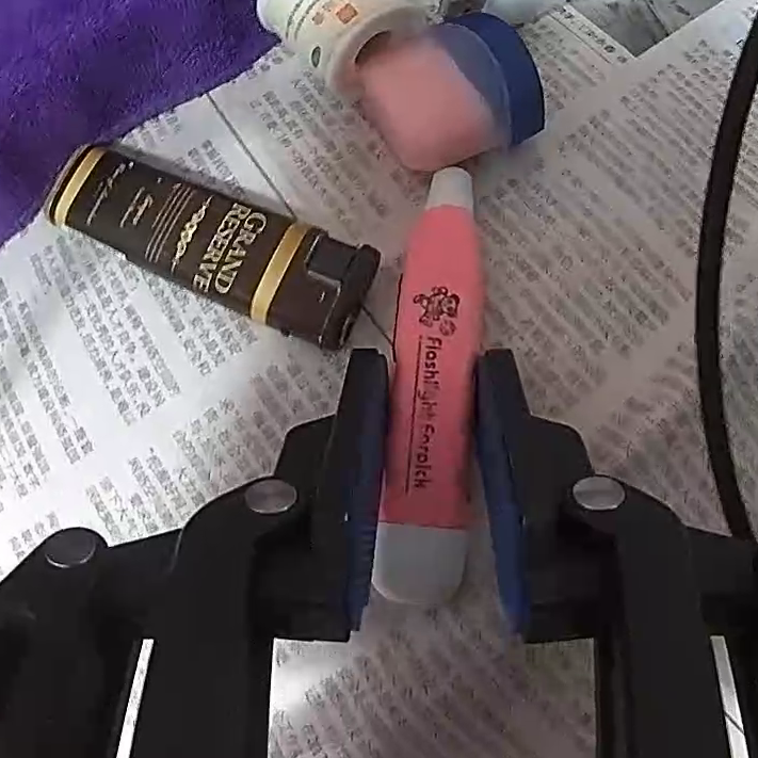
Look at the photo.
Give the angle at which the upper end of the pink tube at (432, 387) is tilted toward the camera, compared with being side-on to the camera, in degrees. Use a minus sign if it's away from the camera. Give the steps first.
Ends: upper (448, 167); lower (415, 606)
Axis, lower to upper (right, down, forward): x=0.11, y=-0.95, z=0.29
Result: -19
